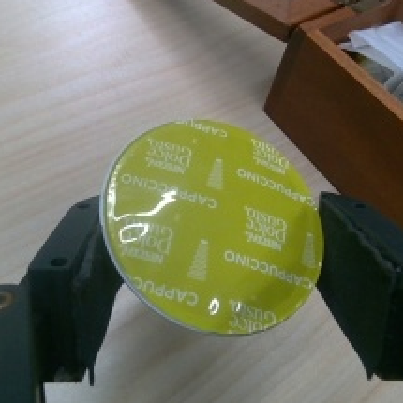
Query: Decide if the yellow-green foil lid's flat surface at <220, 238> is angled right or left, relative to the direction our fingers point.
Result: right
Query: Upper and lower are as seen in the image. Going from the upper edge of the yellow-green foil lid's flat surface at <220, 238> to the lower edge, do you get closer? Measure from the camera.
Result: yep
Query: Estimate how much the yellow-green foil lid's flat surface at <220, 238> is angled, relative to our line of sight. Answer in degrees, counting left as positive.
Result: -23
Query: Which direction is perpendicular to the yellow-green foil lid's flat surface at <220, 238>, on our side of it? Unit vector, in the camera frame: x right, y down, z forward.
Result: (0.33, -0.39, -0.86)
